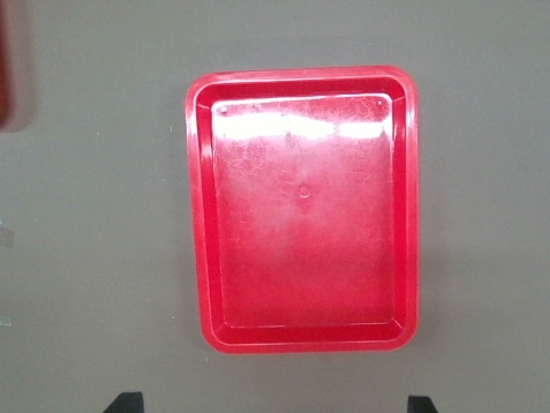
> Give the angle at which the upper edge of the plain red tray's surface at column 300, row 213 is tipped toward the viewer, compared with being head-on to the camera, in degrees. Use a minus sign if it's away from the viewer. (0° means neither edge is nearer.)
5
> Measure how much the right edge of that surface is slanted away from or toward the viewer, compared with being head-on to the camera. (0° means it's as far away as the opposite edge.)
Toward the viewer by 3 degrees
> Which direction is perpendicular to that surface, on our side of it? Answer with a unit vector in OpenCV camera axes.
[-0.10, 0.06, -0.99]
